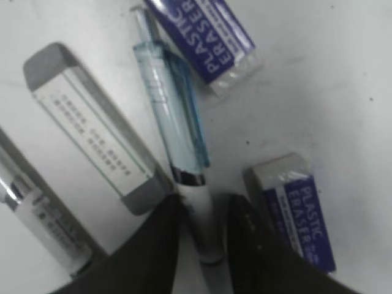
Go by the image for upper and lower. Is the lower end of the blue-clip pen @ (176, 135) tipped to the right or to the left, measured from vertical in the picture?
to the right
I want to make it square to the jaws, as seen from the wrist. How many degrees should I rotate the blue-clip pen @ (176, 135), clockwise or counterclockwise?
turn it 16° clockwise
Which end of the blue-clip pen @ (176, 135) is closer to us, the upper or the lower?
the upper end
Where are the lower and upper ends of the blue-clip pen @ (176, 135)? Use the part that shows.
(214, 263) and (138, 6)
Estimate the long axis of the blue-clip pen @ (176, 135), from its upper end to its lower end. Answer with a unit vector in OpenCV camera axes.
(0.26, 0.93, 0.25)
